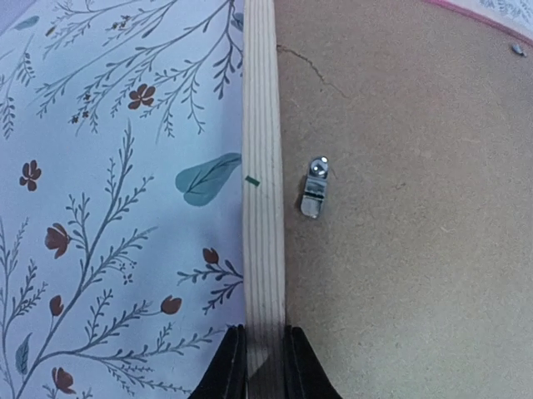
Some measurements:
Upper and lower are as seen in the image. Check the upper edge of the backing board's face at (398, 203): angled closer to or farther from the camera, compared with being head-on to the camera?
Farther.
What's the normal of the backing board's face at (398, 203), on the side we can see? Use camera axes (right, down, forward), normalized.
[0.01, -0.14, -0.99]
